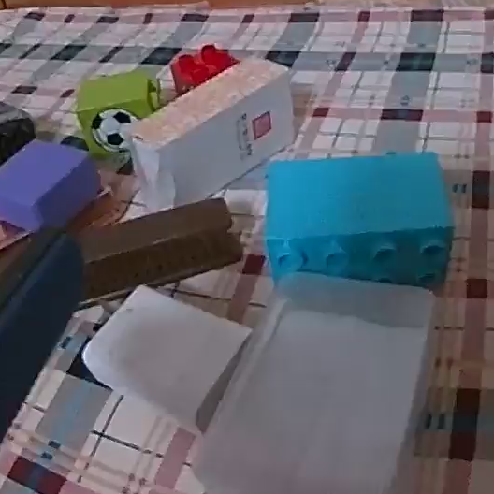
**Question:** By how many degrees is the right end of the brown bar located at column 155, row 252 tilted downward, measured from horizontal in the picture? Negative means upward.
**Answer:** -15

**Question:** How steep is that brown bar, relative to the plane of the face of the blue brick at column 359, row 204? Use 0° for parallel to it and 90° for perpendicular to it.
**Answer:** 0 degrees.

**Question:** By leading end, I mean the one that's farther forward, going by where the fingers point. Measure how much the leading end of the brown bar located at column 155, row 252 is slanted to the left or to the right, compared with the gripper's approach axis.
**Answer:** 70 degrees to the right.

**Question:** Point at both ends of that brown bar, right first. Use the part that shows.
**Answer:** column 237, row 228 and column 72, row 274

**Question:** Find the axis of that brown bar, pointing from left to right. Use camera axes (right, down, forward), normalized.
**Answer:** (0.95, -0.30, 0.08)

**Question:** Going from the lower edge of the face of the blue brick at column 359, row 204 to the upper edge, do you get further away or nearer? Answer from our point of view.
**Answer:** Further away.

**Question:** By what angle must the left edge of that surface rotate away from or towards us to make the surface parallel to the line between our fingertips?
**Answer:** Turn it 4 degrees towards us.

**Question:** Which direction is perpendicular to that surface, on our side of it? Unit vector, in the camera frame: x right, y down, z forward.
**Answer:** (-0.14, -0.62, -0.78)

